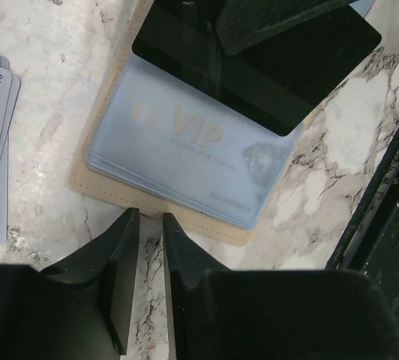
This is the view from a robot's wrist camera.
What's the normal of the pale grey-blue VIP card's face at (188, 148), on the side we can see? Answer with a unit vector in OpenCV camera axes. (0.32, 0.26, -0.91)
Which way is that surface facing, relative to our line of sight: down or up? down
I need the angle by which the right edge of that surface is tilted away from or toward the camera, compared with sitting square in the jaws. away from the camera by 11°
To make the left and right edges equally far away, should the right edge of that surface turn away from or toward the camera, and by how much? turn it toward the camera by 17°
